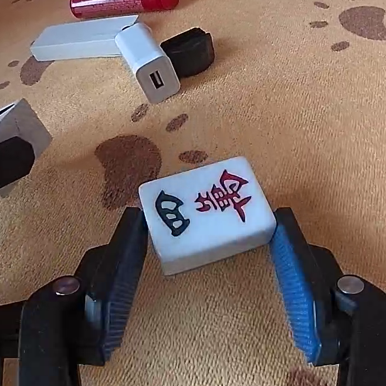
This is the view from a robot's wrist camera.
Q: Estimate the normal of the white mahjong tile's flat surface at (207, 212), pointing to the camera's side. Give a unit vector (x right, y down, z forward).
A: x=-0.05, y=-0.46, z=-0.89
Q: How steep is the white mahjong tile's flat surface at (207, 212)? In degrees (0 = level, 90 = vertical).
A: 10 degrees
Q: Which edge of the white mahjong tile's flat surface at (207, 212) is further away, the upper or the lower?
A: upper
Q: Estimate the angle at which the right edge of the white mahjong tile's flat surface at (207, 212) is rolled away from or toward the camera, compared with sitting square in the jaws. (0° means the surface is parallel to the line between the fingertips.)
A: toward by 1 degree
